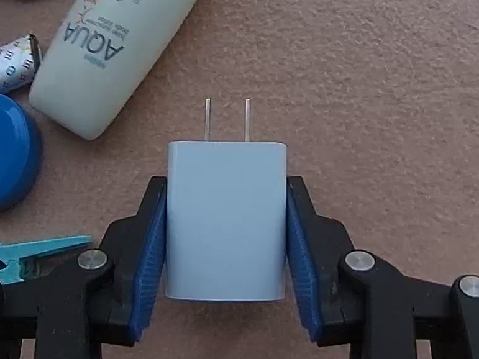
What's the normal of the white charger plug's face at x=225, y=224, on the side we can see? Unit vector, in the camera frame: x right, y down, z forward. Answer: [0.04, -0.10, -0.99]
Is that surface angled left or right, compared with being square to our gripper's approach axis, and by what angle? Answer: 0 degrees
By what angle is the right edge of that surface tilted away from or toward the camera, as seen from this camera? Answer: 0 degrees
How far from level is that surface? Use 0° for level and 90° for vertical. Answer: 4 degrees
